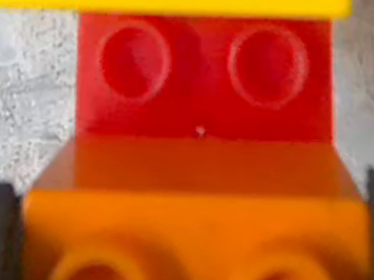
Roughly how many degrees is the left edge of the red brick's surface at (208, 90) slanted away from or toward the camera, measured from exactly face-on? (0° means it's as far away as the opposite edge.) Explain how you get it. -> Normal (right, down, forward): (-0.02, 0.36, -0.93)
Result: 0°.
